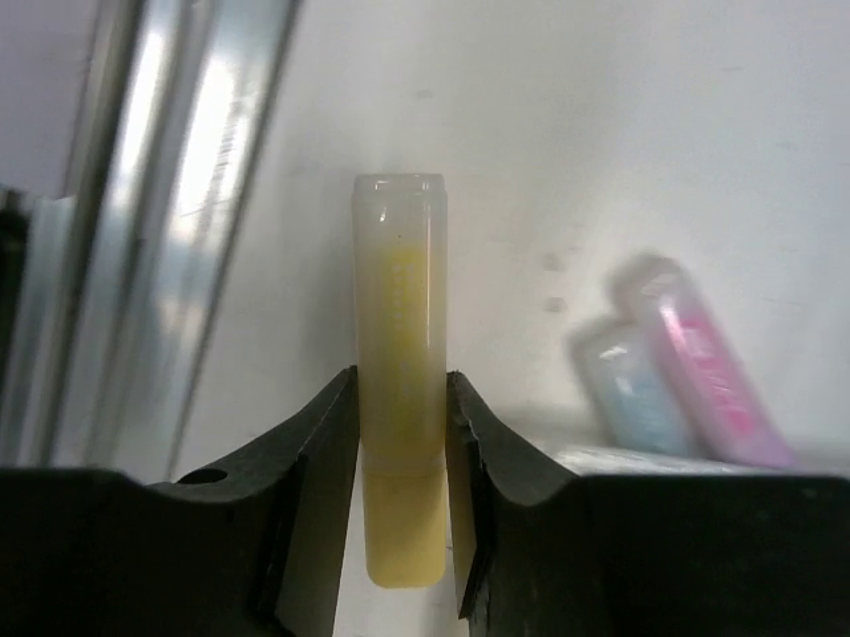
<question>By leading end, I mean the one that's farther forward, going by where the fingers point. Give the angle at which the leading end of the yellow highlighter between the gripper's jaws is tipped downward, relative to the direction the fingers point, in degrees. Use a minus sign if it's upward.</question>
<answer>-48</answer>
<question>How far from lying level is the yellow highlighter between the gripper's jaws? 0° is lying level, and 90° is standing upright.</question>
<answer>5°</answer>
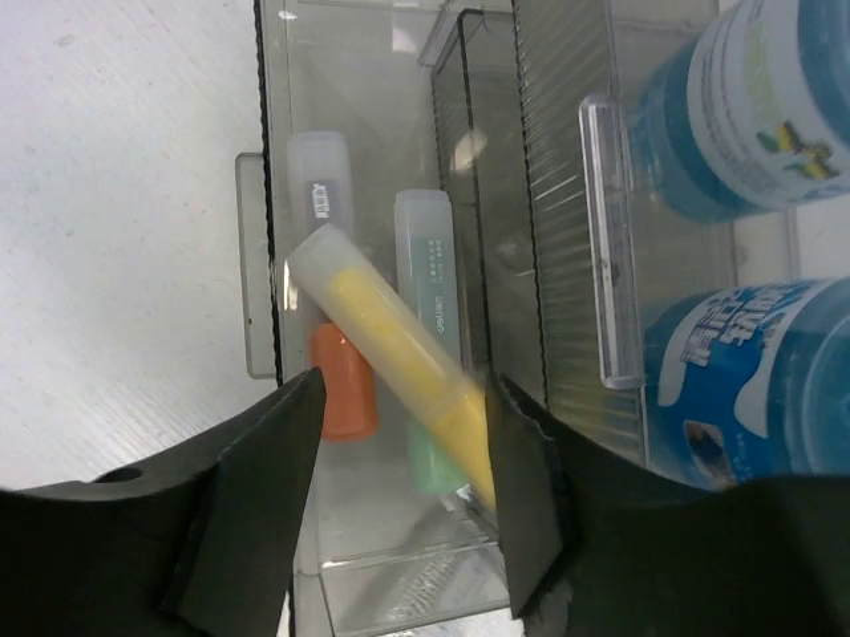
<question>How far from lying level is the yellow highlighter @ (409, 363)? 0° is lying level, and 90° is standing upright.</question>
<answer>11°</answer>
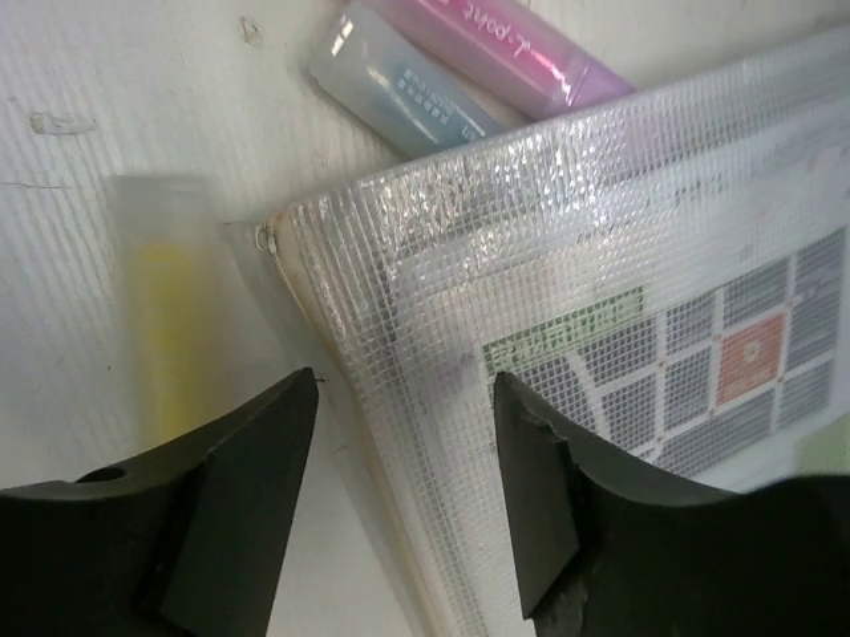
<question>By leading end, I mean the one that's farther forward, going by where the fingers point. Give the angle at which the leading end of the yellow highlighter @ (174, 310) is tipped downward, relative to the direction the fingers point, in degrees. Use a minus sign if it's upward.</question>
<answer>-54</answer>
